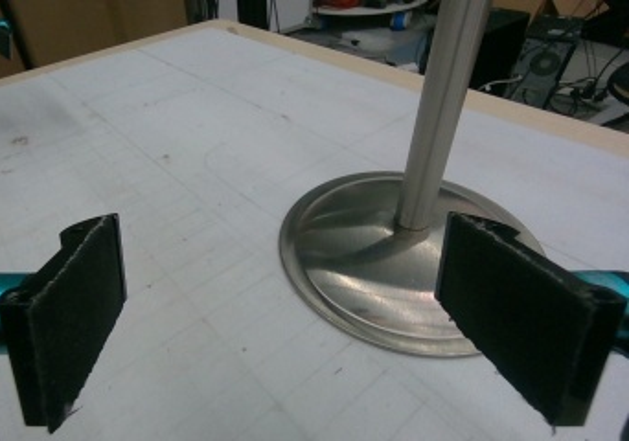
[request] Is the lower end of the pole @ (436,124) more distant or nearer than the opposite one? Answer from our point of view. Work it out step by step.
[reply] Ends: lower (409,229); upper (467,0)
Axis, upper to lower (right, down, forward): (-0.05, 0.79, 0.61)
Result: more distant
